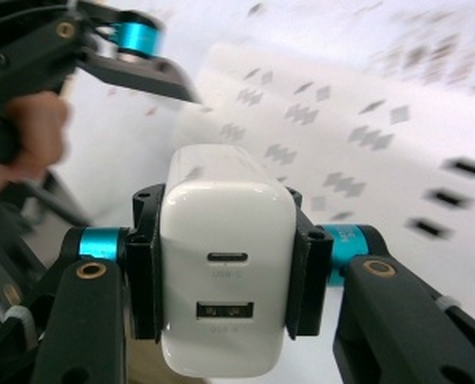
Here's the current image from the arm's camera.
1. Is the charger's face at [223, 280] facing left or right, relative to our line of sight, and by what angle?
6 degrees right
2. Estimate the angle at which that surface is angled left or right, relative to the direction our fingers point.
2 degrees left
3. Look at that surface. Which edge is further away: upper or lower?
the lower edge
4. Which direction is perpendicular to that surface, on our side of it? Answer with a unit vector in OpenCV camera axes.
x=0.14, y=0.26, z=-0.96
